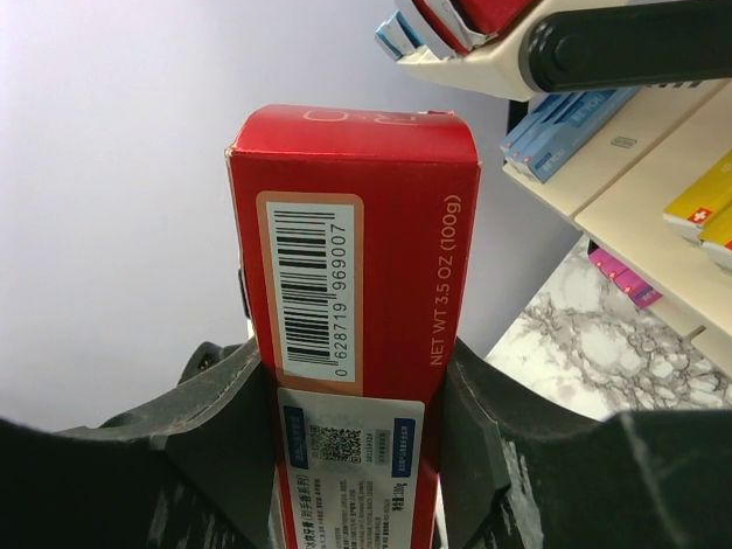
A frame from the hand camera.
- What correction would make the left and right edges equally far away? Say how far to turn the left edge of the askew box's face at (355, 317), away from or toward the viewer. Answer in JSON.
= {"turn": "toward", "degrees": 6}
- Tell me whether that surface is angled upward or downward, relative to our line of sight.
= Down.
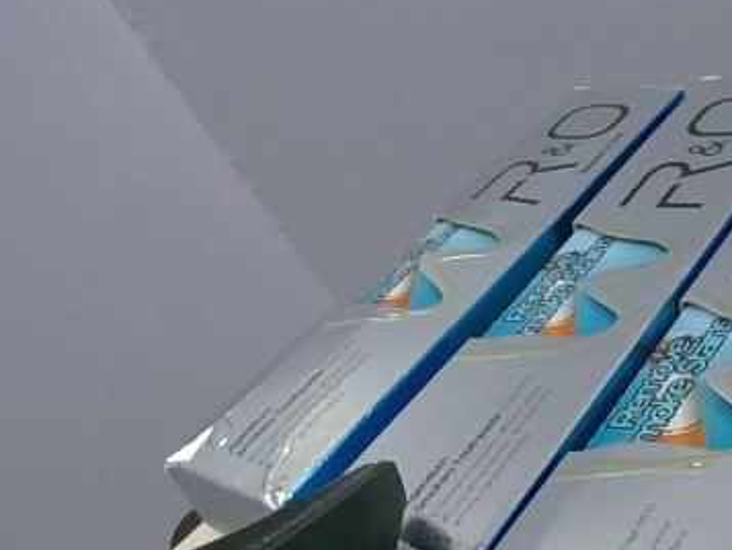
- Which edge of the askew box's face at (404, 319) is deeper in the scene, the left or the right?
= The left edge.
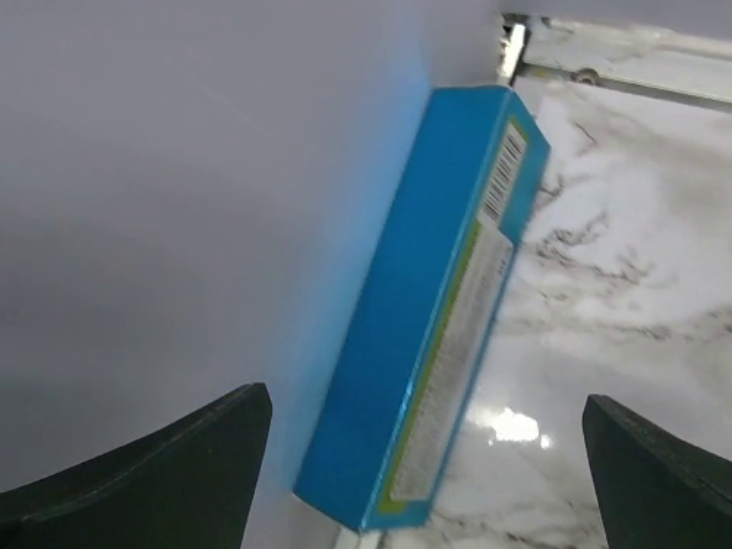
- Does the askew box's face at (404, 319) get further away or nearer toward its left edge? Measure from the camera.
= Further away.
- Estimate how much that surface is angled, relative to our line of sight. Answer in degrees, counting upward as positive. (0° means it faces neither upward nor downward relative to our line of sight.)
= 17
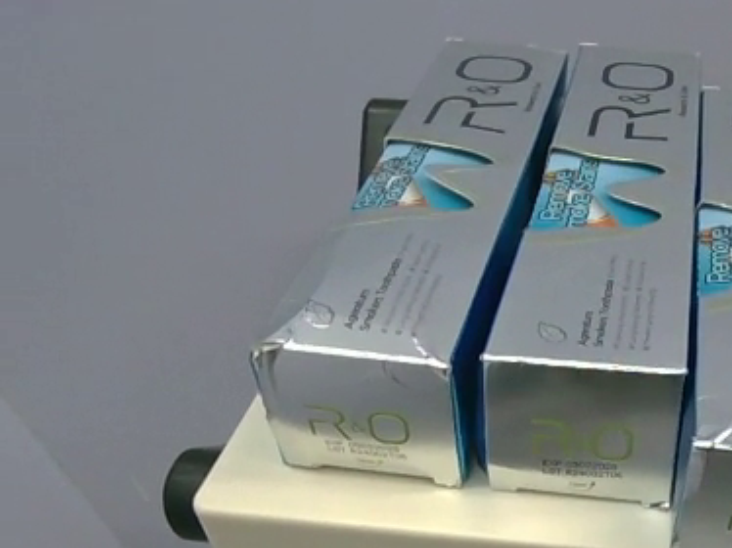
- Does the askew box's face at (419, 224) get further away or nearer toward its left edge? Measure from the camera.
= Further away.
